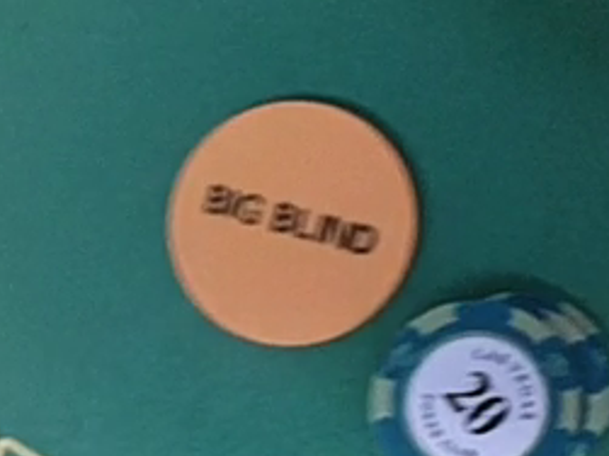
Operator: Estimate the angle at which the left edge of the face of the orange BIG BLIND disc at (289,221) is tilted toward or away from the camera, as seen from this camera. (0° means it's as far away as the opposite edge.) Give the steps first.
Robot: Normal (right, down, forward): x=-0.10, y=-0.11, z=-0.99
Result: Away by 7°.
